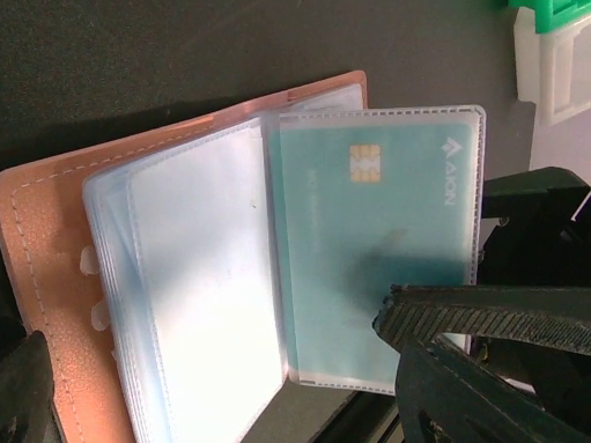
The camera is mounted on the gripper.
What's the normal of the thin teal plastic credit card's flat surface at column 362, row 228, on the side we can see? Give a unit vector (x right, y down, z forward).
(-0.22, 0.31, -0.93)
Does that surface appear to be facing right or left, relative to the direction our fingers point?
left
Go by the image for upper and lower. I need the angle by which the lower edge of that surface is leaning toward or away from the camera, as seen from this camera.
19 degrees away
